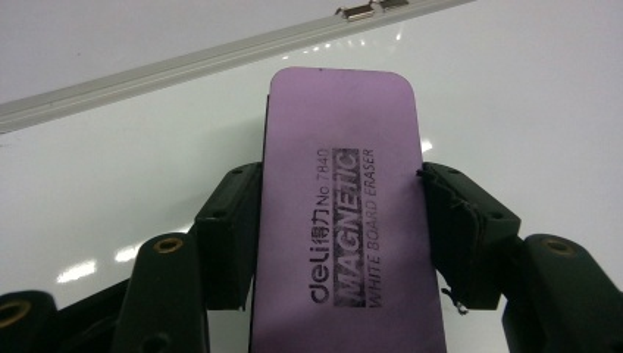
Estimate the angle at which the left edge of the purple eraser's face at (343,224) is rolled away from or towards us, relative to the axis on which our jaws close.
4° towards.
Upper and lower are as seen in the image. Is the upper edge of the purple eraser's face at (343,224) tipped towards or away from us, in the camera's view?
Away.
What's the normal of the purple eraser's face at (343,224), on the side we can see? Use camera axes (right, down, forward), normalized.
[0.06, -0.37, -0.93]
